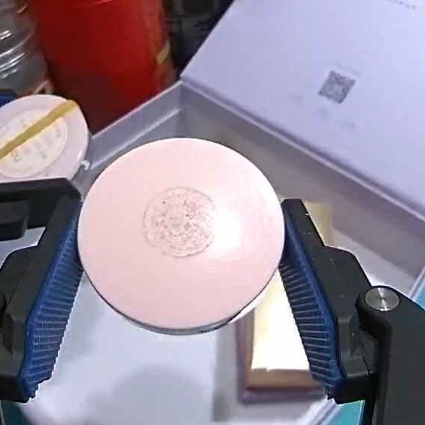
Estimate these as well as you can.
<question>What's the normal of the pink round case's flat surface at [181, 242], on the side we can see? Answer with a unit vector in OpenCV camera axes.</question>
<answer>[-0.01, -0.36, -0.93]</answer>
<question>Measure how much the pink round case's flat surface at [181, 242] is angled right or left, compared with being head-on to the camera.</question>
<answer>left by 4°</answer>
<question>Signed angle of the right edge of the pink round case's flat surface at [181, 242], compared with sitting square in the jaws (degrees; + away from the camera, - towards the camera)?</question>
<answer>-4</answer>
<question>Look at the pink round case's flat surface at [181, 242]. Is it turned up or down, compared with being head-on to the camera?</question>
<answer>up</answer>
